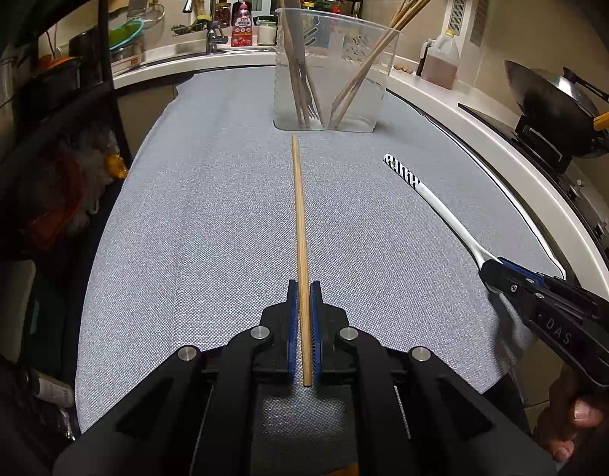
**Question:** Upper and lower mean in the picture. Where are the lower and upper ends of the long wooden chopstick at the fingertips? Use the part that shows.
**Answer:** (309, 386) and (296, 135)

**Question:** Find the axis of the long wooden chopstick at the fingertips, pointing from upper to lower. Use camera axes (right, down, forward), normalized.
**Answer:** [0.05, 0.76, -0.64]

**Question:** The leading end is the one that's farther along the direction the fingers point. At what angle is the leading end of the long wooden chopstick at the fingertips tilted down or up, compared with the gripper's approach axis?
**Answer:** 32 degrees up

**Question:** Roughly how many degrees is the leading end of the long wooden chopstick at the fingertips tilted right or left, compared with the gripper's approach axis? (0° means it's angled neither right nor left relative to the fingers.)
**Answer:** 3 degrees left

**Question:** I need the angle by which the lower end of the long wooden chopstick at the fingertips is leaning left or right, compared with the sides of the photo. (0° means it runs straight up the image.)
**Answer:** 3 degrees right

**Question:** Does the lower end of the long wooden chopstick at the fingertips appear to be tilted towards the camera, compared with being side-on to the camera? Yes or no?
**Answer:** Yes

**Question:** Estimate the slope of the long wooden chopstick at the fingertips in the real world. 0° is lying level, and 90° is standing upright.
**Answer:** 1 degree

